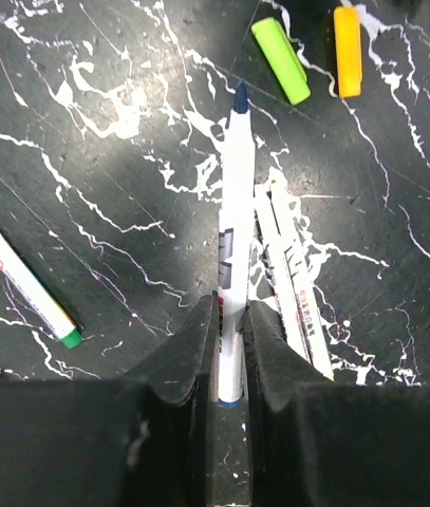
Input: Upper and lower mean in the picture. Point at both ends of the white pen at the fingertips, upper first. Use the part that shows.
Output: (243, 82) and (228, 406)
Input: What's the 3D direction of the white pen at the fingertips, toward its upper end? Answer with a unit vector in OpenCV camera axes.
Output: x=0.01, y=-0.83, z=-0.55
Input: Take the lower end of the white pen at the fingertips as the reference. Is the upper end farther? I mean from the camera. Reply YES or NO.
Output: NO
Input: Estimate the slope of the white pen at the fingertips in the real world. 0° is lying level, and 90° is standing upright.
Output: 20 deg
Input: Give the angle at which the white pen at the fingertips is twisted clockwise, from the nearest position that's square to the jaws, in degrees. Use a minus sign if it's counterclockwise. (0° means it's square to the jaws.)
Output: 3
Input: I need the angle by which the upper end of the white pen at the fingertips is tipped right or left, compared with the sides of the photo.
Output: 3 deg right
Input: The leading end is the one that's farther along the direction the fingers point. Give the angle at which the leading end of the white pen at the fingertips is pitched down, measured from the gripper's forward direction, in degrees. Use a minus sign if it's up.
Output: -74
